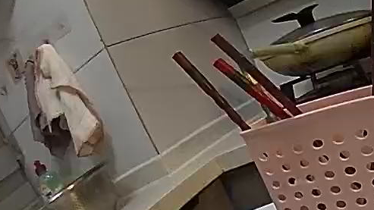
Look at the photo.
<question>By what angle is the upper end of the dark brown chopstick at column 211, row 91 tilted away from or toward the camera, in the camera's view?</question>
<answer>6° away from the camera</answer>
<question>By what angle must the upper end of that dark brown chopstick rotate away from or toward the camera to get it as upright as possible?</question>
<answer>turn it 6° toward the camera</answer>
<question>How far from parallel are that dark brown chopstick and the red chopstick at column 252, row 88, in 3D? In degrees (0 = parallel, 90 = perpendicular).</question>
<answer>8°</answer>
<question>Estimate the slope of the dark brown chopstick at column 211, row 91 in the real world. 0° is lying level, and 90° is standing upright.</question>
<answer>72°</answer>
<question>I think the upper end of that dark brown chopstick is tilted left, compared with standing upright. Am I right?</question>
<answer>yes</answer>
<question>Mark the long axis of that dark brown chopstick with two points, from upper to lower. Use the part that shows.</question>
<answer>column 174, row 53 and column 248, row 130</answer>
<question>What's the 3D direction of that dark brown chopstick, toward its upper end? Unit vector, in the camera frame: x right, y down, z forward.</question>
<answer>[-0.68, -0.73, 0.11]</answer>
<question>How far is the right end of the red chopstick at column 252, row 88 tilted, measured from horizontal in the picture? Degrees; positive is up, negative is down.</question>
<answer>-39</answer>
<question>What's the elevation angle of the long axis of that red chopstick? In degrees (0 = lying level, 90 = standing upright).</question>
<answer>64°</answer>
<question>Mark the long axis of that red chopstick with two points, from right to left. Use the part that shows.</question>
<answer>column 288, row 118 and column 216, row 59</answer>
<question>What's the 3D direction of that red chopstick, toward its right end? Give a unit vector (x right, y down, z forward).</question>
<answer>[0.75, 0.63, -0.18]</answer>
